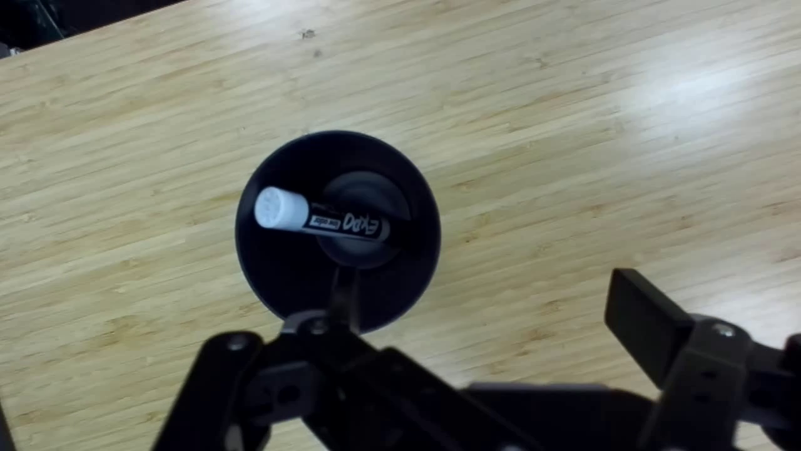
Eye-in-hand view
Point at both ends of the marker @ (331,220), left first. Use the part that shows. (254,206) and (405,234)
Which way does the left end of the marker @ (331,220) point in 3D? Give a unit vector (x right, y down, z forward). [-0.55, -0.11, -0.83]
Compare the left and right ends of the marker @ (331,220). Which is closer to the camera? The left end.
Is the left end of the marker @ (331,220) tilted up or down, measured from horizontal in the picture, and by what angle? 10° up.
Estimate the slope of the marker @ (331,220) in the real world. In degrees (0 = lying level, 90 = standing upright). 56°.
